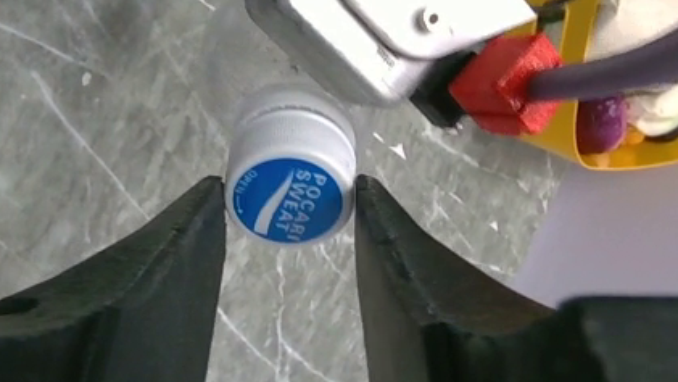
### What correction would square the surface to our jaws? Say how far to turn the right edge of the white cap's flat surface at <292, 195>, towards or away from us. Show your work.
Normal (right, down, forward): x=0.02, y=0.52, z=-0.85
Line between the fingertips: x=1.00, y=0.00, z=0.03
Result: 0 deg.

